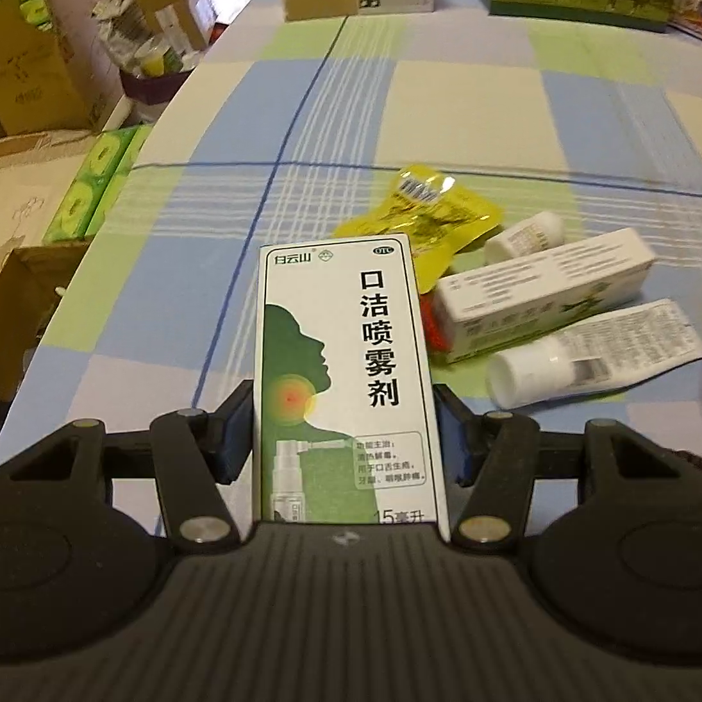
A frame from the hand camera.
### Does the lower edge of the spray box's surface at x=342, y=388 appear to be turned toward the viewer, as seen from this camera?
yes

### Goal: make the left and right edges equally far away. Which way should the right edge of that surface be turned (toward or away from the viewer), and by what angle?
turn it away from the viewer by 6°

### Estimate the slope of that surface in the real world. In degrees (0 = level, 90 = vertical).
4°

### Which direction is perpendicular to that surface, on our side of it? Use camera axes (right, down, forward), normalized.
x=-0.08, y=-0.43, z=-0.90

